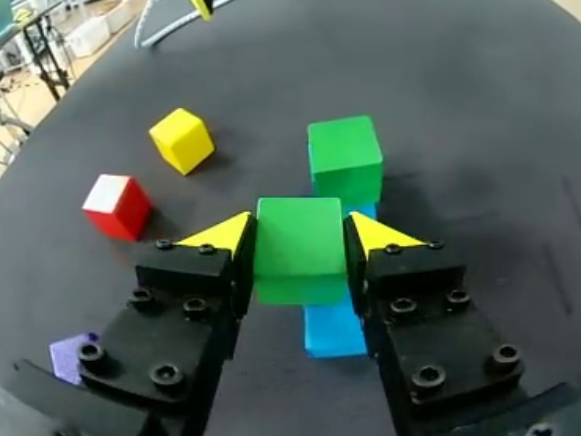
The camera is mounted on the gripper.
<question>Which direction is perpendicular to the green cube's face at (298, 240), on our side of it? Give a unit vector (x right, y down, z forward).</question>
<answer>[-0.11, -0.55, -0.83]</answer>
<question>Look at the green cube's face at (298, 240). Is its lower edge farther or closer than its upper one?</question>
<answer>closer</answer>
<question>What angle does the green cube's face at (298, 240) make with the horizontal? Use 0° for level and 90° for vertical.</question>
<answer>4 degrees</answer>
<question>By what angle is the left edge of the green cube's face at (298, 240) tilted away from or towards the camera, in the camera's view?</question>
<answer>7 degrees away</answer>
